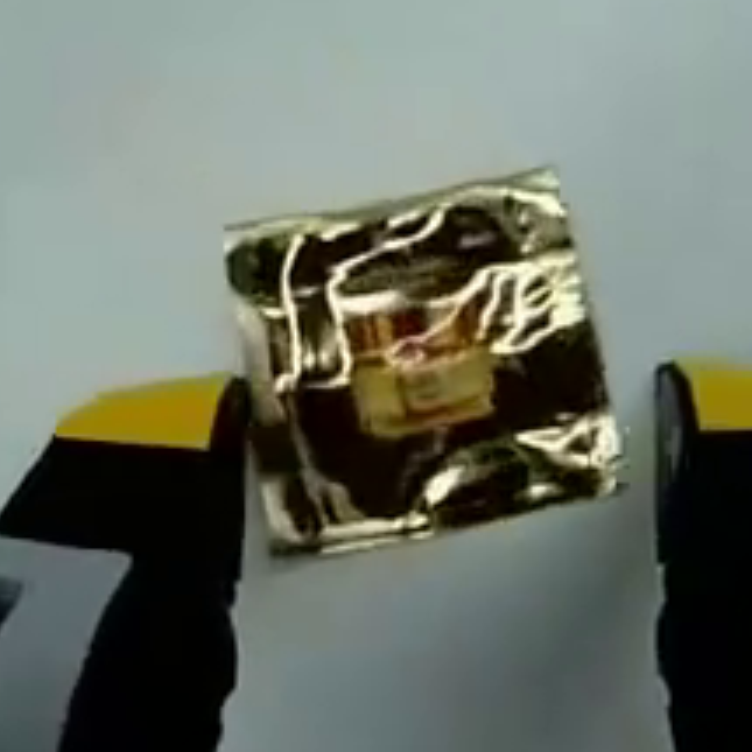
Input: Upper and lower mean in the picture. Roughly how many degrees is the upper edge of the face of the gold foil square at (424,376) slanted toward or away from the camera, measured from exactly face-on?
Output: 0°
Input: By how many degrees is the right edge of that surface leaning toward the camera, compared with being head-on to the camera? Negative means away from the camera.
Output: 1
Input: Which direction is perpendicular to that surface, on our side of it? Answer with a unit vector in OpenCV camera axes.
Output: [-0.08, 0.00, -1.00]
